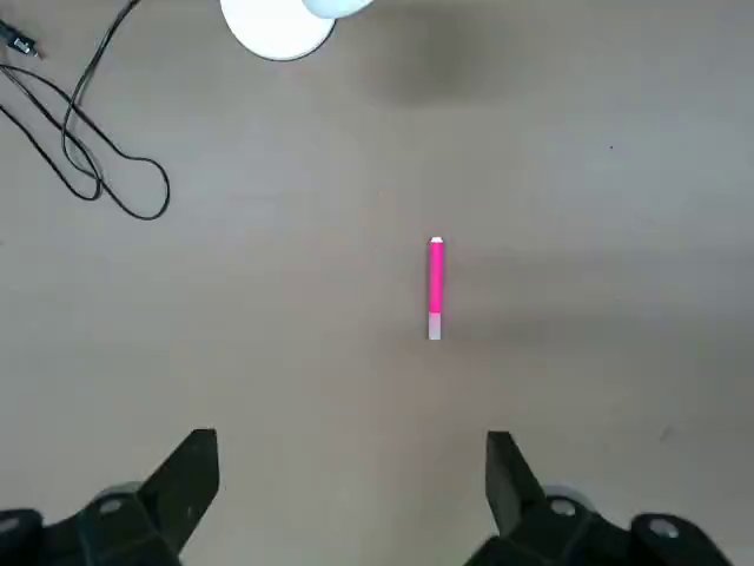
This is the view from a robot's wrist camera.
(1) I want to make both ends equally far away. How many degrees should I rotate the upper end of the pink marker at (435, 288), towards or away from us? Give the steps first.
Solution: Ends: upper (436, 237); lower (435, 340)
Axis, lower to upper (right, down, forward): (0.00, -0.99, -0.14)
Result: Turn it 9° away from us
